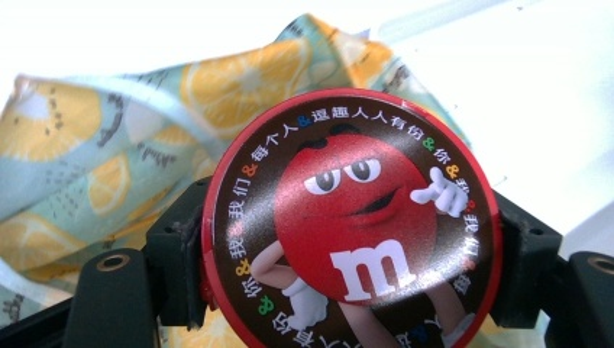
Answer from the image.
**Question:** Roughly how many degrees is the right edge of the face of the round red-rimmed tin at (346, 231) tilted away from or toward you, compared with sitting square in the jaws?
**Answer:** 3 degrees away from me

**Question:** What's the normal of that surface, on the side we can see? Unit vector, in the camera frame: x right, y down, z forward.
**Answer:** [0.05, -0.21, -0.98]

